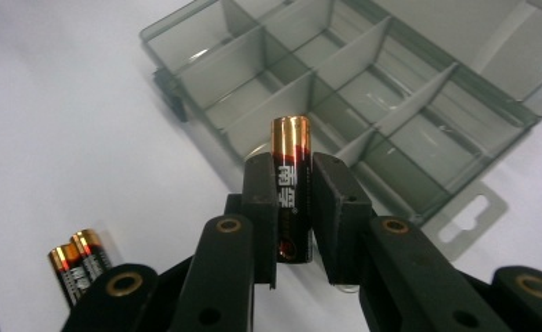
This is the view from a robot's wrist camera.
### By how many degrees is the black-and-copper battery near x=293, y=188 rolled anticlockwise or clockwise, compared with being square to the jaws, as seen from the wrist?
2° anticlockwise

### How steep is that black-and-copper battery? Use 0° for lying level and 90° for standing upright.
19°

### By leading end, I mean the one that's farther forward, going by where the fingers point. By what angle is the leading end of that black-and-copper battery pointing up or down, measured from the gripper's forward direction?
69° up

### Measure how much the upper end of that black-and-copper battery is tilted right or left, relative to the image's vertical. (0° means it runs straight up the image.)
2° left

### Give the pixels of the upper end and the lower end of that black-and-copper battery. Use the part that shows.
x=290, y=116 and x=295, y=262

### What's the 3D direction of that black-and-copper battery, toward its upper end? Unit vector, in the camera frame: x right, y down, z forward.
[-0.03, -1.00, 0.06]

